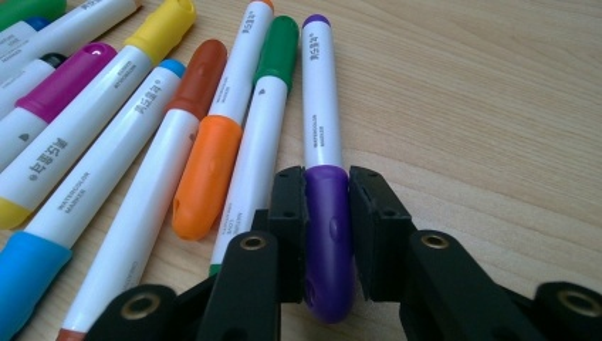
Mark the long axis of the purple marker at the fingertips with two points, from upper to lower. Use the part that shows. <314, 14> and <336, 321>
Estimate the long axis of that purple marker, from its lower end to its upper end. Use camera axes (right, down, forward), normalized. [-0.02, -0.87, 0.49]
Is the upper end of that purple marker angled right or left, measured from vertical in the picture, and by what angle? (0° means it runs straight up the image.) Left by 4°.
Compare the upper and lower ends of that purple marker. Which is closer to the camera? The lower end.
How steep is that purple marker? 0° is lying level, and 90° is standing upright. 0°.
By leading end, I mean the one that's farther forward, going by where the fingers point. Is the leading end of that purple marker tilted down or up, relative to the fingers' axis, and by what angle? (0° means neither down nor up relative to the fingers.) Up by 43°.
